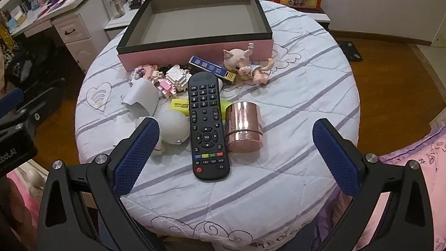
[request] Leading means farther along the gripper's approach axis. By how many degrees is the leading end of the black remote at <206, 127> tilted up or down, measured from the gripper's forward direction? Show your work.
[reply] Ends: upper <202, 72>; lower <212, 181>
Axis, lower to upper (right, down, forward): x=-0.12, y=-0.95, z=0.28
Fingers: x=0.06, y=-0.54, z=0.84
Result: Up by 42 degrees
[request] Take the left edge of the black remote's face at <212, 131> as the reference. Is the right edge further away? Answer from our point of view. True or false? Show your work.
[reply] Normal (right, down, forward): x=-0.10, y=-0.27, z=-0.96
Result: False
